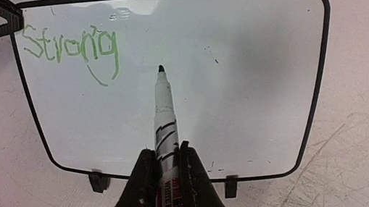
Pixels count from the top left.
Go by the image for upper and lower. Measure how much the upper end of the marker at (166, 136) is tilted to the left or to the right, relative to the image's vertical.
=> 5° left
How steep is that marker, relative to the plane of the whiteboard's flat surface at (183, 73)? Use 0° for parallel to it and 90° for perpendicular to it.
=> 78°
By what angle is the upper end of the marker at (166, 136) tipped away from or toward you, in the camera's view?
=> 47° away
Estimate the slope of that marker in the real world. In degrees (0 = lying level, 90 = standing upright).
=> 25°
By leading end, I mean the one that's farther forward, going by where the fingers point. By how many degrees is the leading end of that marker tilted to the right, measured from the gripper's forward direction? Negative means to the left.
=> -3
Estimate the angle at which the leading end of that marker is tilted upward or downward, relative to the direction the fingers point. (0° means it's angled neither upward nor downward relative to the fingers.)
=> 2° down
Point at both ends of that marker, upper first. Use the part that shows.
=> (161, 65) and (172, 206)
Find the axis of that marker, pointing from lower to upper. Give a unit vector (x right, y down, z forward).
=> x=-0.12, y=-0.65, z=0.75
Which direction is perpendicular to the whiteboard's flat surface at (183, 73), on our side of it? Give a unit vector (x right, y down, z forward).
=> x=-0.04, y=0.54, z=-0.84
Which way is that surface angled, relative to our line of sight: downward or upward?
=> down
